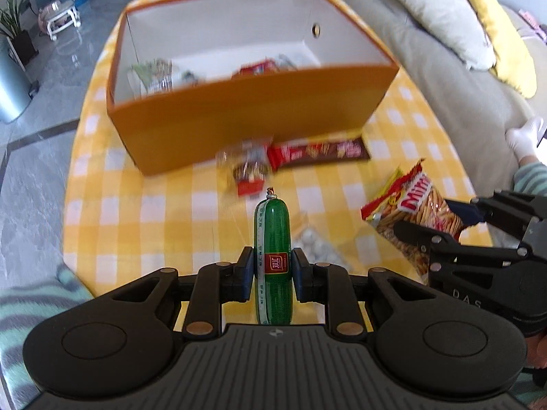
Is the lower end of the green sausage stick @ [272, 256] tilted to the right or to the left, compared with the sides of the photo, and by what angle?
1 deg right
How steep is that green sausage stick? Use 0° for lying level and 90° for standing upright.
9 deg
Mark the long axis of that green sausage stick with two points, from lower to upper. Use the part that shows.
[273, 324] and [272, 187]
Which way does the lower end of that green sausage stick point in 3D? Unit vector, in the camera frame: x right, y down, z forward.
x=0.01, y=0.98, z=-0.21
